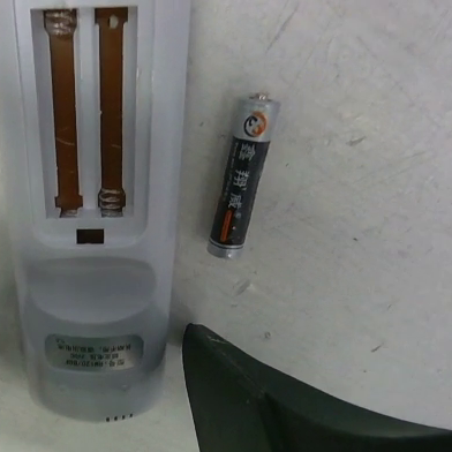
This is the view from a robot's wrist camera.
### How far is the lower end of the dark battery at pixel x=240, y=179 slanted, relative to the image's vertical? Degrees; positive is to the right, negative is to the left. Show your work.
Ends: lower x=222, y=258; upper x=260, y=93
Result: -13

